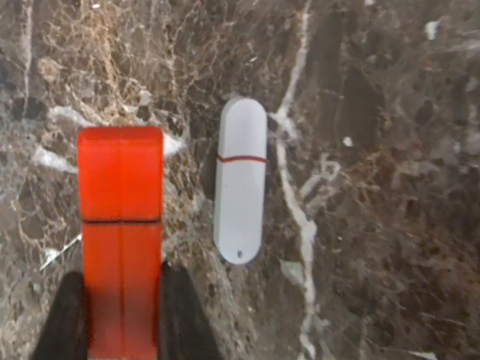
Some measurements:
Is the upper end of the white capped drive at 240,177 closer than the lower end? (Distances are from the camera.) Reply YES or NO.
YES

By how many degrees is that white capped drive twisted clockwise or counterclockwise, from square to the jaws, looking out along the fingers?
Clockwise by 3 deg

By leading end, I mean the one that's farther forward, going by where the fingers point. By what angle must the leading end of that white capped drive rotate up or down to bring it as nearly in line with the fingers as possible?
Turn it down by 66 deg

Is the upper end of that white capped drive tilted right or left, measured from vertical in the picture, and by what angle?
Right by 4 deg

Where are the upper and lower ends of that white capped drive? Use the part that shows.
245,97 and 234,264

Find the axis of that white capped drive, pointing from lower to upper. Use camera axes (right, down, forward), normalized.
(0.10, -0.95, -0.28)

